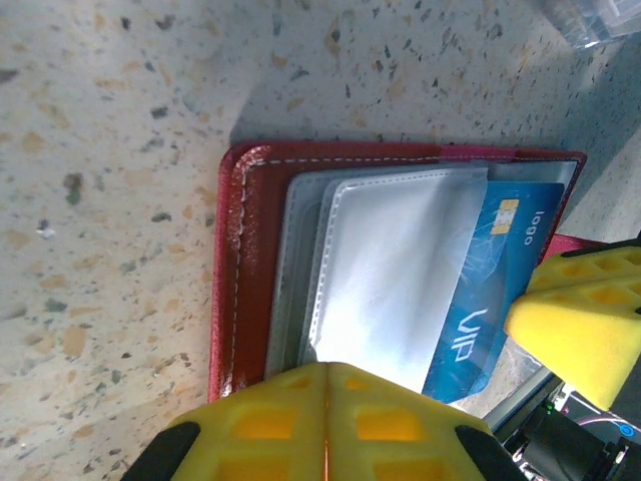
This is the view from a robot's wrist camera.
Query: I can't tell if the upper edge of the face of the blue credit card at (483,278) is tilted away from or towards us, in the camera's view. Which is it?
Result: Towards.
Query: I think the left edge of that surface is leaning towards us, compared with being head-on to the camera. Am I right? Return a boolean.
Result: True
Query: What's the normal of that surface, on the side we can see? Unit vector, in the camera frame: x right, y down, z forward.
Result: [0.60, 0.32, -0.73]
